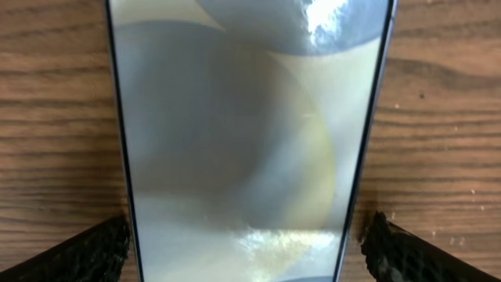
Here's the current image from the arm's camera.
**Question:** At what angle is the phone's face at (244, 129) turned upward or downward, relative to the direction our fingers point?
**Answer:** Upward by 7 deg.

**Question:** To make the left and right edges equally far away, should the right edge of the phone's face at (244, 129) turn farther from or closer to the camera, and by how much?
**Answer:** 0 deg.

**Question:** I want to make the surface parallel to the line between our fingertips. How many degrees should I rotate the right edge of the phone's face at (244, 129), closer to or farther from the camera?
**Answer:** Turn it closer to the camera by 2 deg.

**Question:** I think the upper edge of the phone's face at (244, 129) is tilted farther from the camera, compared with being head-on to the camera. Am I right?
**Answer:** No.

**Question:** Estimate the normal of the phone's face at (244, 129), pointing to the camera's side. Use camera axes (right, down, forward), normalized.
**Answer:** (0.03, 0.32, -0.95)

